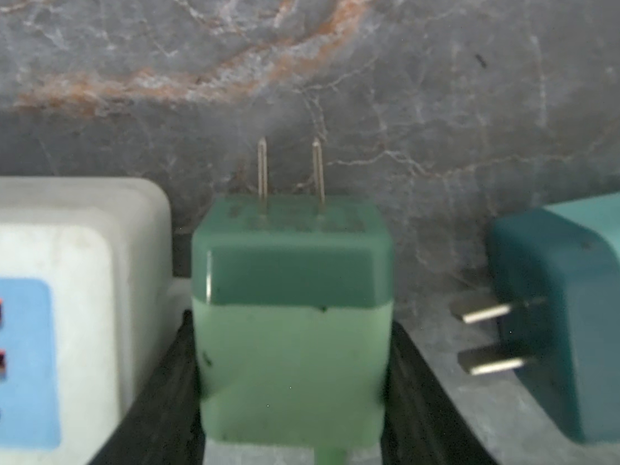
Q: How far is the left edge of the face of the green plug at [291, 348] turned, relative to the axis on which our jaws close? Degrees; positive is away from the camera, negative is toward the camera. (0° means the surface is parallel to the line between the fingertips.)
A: 2
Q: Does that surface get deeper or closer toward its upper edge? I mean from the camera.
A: Closer
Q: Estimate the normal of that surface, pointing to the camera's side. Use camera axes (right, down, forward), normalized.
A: [0.03, 0.41, -0.91]
